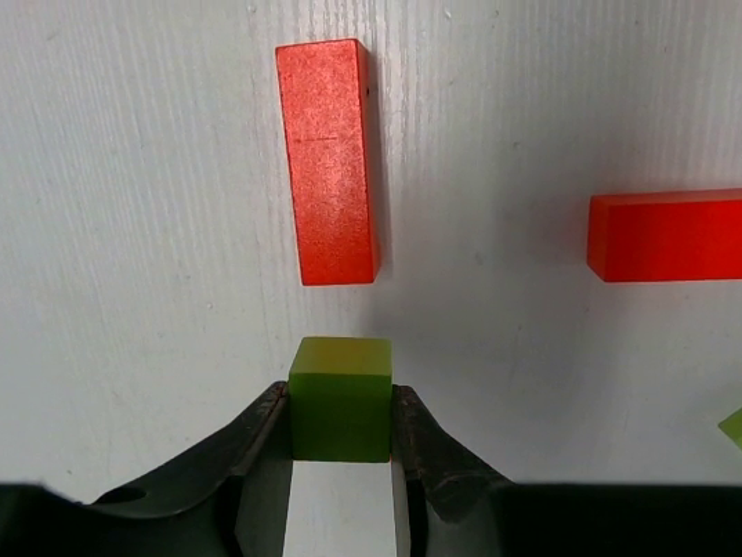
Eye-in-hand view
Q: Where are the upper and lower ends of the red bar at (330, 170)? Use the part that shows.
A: (318, 42) and (342, 285)
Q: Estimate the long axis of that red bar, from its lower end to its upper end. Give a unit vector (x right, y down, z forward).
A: (-0.08, -0.96, -0.25)
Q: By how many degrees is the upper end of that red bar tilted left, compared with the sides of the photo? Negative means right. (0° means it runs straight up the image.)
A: 6
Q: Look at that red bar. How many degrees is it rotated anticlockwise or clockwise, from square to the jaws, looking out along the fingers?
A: 5° anticlockwise
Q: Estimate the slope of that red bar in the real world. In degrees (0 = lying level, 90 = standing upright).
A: 0°
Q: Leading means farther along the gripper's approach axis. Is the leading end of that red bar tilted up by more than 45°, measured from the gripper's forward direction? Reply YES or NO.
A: YES
